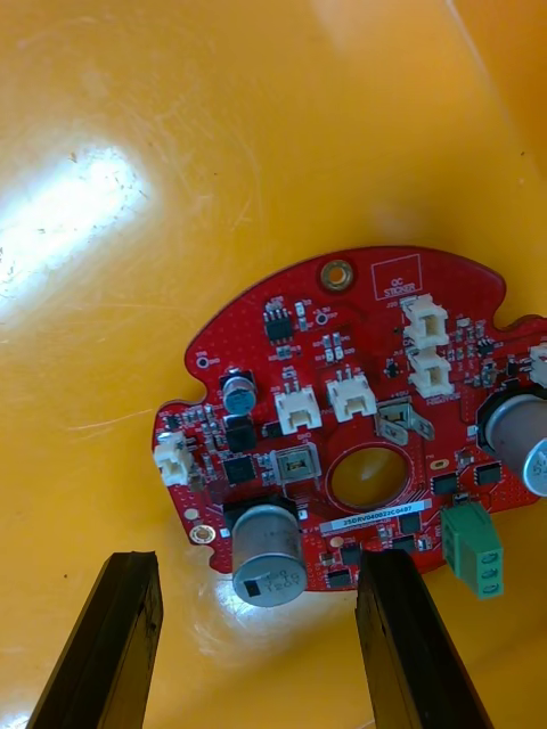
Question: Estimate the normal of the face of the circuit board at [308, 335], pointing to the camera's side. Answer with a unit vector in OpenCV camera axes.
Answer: x=0.10, y=0.42, z=-0.90

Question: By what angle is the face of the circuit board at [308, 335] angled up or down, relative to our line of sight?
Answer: 22° down

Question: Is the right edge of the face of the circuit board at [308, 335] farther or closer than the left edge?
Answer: farther

